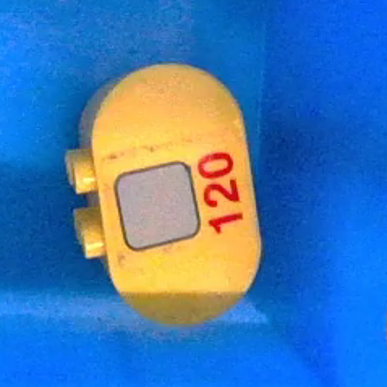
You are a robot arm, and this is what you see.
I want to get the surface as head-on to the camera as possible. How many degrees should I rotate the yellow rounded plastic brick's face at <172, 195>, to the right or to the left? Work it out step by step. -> Normal (right, down, forward): x=0.22, y=0.11, z=-0.97
Result: Turn it to the left by 11 degrees
